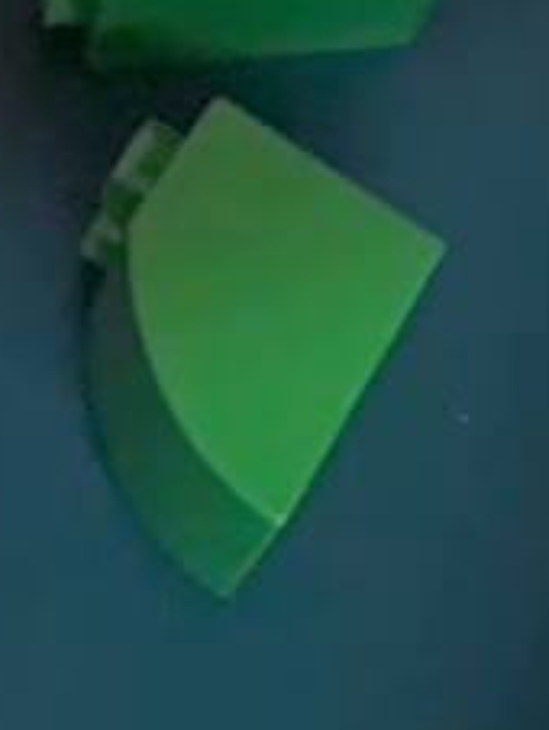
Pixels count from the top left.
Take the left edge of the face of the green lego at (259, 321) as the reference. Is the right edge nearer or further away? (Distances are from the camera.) Further away.
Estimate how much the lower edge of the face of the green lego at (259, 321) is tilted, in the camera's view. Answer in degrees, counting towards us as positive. 16
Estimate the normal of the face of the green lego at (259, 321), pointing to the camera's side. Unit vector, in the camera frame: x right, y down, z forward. (0.18, -0.25, -0.95)
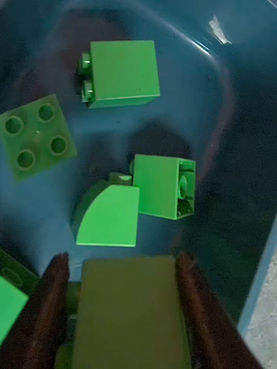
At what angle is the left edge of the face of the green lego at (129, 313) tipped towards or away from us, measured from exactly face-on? 5° away.
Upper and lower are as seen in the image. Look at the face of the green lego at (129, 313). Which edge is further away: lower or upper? Upper.
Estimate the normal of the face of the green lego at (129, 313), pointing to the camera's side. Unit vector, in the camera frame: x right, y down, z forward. (-0.06, -0.67, -0.74)
